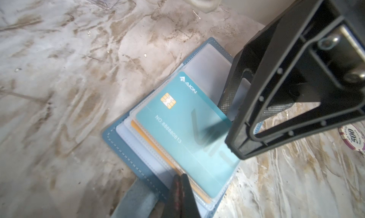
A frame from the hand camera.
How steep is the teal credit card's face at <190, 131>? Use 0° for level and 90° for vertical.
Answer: 10 degrees
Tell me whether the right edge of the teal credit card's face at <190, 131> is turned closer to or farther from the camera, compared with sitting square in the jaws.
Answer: farther
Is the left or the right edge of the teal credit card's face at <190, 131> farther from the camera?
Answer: right
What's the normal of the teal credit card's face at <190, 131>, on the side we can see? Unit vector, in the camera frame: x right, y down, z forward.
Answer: x=0.19, y=-0.23, z=-0.95
